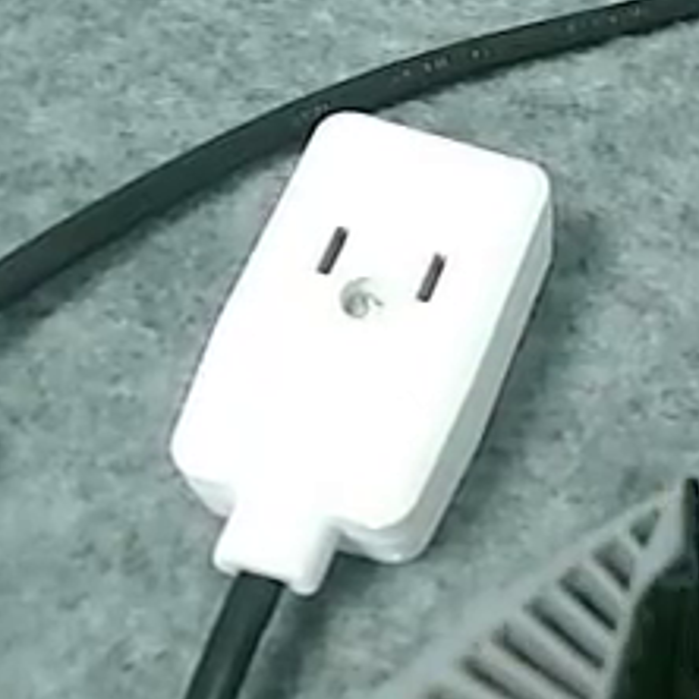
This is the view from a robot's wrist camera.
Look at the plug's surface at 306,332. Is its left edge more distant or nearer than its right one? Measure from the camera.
more distant
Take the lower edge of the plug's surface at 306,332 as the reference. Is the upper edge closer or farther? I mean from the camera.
farther
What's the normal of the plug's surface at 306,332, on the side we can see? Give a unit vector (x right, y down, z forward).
x=-0.11, y=-0.39, z=-0.92
